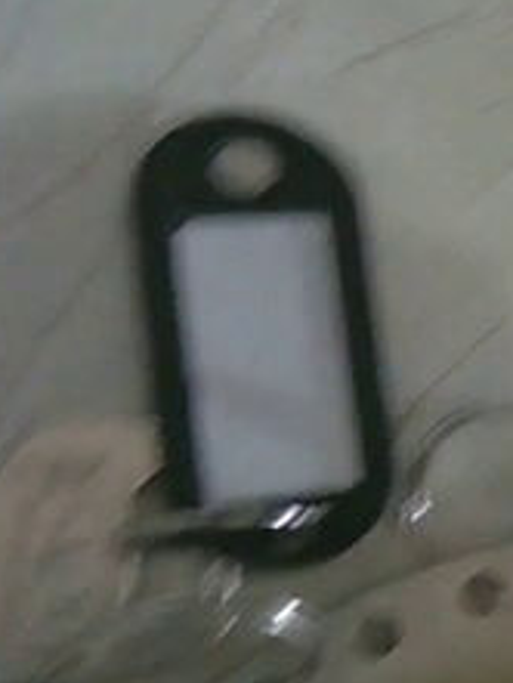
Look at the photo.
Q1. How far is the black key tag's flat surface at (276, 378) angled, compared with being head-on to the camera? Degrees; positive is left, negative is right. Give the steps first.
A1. Normal (right, down, forward): (0.05, -0.20, -0.98)
Result: -4

